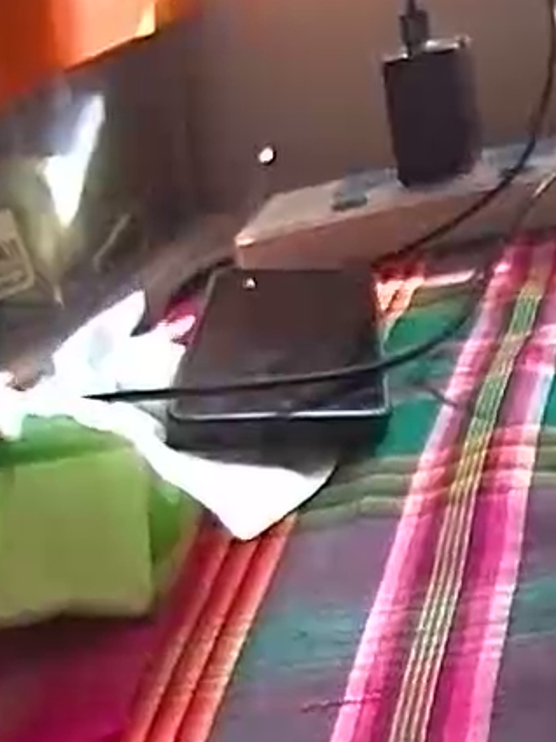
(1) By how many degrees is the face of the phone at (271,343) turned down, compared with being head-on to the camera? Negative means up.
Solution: -70
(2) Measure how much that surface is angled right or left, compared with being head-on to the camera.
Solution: Right by 3°.
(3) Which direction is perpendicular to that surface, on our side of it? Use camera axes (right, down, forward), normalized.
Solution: (0.01, -0.93, -0.36)
